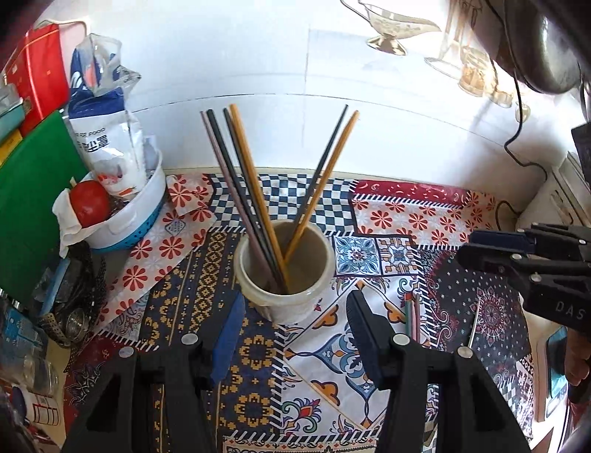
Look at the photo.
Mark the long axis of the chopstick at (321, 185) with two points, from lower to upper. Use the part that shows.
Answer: (285, 261) and (357, 110)
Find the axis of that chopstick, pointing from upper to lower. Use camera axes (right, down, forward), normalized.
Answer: [-0.41, 0.87, 0.29]
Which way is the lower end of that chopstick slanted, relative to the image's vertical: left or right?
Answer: left
